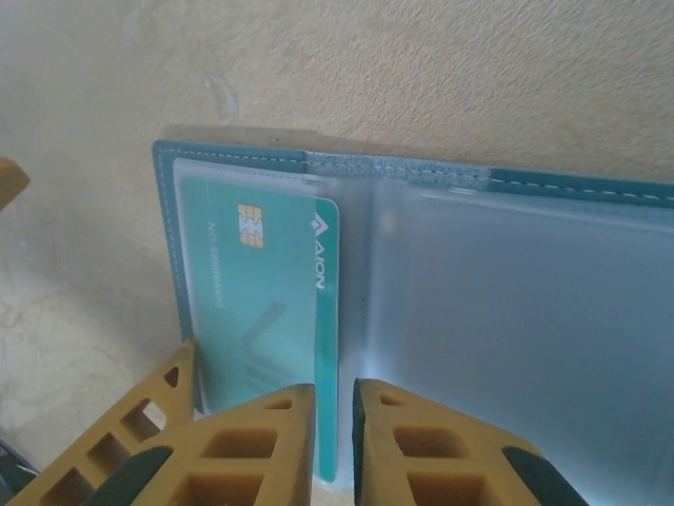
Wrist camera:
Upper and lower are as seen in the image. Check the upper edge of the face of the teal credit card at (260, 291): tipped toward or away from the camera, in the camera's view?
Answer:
Toward the camera
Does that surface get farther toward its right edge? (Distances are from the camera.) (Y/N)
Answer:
N
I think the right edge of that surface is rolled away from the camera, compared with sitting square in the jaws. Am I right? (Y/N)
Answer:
N
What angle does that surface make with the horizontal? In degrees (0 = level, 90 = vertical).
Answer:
1 degree
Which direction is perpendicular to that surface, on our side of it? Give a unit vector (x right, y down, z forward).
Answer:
(-0.53, 0.27, -0.81)
